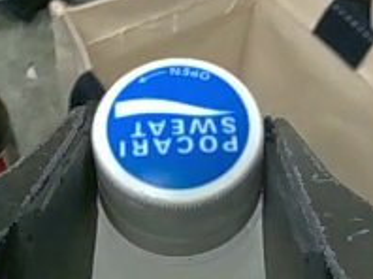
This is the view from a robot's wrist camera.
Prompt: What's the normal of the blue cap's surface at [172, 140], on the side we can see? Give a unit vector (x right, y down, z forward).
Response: [-0.01, -0.54, -0.84]

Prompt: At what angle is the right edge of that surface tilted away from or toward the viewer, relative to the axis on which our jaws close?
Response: away from the viewer by 1 degree

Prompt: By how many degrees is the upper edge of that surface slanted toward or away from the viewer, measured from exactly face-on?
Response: away from the viewer by 33 degrees

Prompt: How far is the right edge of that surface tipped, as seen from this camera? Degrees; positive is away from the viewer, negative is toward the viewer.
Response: -2

